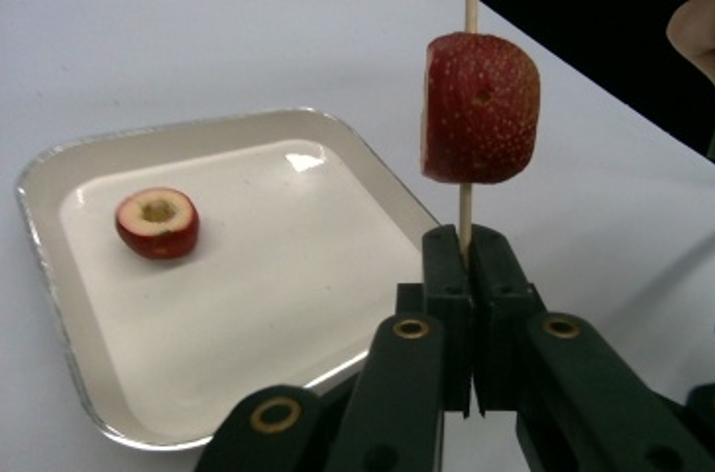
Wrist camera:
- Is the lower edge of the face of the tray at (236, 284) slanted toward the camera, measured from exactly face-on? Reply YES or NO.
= YES
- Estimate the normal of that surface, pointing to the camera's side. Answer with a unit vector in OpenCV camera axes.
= (0.18, -0.66, -0.73)
